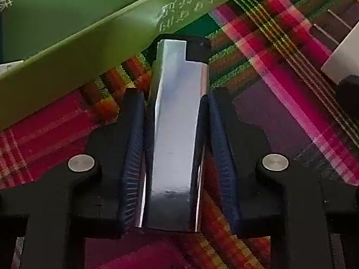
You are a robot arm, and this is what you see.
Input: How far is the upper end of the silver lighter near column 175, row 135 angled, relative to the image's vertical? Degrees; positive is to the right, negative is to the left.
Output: 4
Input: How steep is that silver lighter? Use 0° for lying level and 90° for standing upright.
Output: 1°
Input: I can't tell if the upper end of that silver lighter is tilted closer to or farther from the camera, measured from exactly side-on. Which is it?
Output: farther from the camera
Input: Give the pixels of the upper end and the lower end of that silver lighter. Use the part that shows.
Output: column 182, row 36 and column 168, row 232
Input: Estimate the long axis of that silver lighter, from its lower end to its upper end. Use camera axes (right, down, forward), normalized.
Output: x=0.06, y=-0.97, z=0.25
